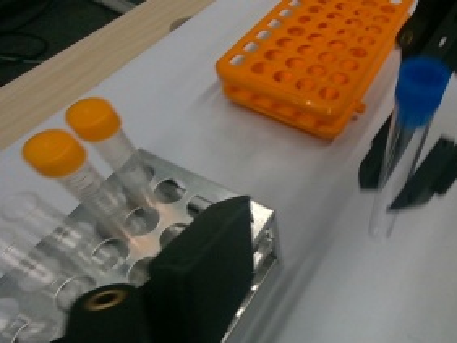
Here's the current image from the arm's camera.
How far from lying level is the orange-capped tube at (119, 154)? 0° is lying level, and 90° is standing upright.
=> 86 deg.
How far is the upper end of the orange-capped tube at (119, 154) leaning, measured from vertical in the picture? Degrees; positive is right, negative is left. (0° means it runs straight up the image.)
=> -36
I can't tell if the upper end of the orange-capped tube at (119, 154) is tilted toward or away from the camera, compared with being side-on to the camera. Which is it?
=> Toward.
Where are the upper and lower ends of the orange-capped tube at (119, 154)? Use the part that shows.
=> (80, 100) and (154, 202)
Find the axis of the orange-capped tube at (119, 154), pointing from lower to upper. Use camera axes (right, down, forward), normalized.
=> (-0.21, -0.62, -0.76)
